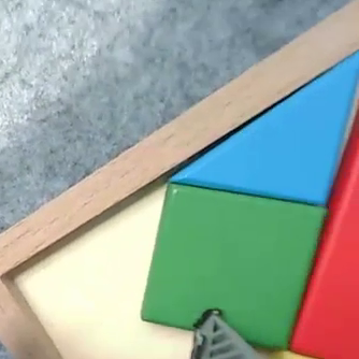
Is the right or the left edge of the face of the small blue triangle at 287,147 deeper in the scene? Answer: right
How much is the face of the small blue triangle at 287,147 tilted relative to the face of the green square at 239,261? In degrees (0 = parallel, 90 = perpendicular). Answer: 5 deg
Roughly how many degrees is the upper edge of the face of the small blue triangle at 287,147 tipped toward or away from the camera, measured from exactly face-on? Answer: away by 7 deg
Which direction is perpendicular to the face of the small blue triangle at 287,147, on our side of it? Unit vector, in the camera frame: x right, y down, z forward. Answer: [0.13, -0.06, -0.99]
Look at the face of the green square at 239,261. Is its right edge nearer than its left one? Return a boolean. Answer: false
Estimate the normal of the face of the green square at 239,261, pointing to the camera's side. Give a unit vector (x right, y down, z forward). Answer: [0.10, 0.02, -0.99]
